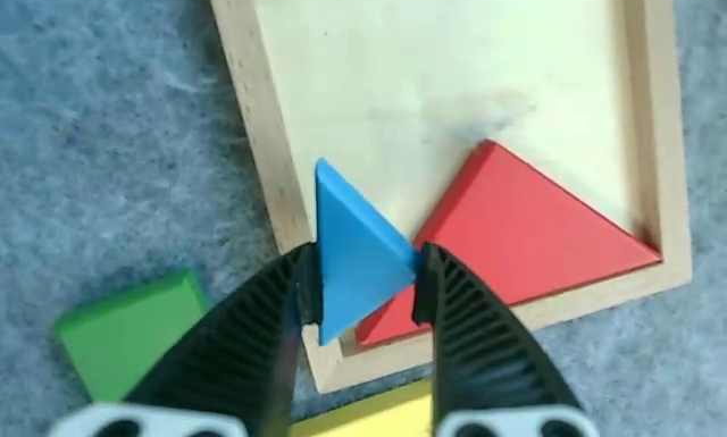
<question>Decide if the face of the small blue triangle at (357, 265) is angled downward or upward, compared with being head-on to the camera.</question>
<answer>down</answer>
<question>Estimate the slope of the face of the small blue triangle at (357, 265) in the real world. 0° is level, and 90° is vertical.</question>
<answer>20°</answer>
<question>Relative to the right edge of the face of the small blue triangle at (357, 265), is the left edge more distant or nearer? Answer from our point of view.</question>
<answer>more distant</answer>
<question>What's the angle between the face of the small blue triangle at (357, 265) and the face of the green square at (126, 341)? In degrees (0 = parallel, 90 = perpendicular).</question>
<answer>22°</answer>
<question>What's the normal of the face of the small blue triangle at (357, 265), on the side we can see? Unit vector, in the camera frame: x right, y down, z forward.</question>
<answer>[-0.16, 0.46, -0.88]</answer>
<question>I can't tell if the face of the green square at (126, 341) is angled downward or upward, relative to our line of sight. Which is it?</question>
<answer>down</answer>
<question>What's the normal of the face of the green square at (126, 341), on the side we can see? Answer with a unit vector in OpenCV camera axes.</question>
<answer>[0.18, 0.28, -0.94]</answer>
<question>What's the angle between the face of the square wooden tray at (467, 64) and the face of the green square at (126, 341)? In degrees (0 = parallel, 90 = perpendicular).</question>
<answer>1°</answer>
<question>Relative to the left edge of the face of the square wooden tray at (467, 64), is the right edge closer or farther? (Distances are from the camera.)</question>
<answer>farther</answer>
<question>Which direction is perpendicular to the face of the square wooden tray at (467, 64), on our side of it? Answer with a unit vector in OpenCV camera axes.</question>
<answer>[0.17, 0.29, -0.94]</answer>
